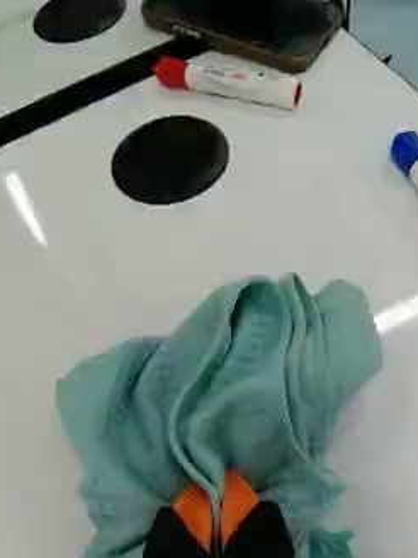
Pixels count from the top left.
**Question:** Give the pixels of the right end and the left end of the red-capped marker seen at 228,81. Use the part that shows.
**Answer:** 301,94 and 153,69

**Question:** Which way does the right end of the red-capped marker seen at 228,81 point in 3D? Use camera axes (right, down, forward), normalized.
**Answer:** (0.91, 0.25, -0.33)

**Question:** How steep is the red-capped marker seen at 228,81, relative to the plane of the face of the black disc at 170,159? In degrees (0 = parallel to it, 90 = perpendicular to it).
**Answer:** 0 degrees

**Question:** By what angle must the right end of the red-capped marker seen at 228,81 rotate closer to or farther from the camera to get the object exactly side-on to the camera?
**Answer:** turn it farther from the camera by 22 degrees

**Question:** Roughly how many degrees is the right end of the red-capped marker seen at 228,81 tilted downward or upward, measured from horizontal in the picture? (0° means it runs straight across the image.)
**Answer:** downward by 10 degrees

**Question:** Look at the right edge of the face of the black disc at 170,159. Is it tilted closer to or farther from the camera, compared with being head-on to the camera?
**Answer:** closer to the camera

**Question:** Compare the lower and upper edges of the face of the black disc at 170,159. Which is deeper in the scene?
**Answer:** the upper edge

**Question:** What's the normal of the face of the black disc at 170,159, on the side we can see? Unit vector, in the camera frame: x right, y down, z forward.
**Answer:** (-0.11, -0.62, -0.78)

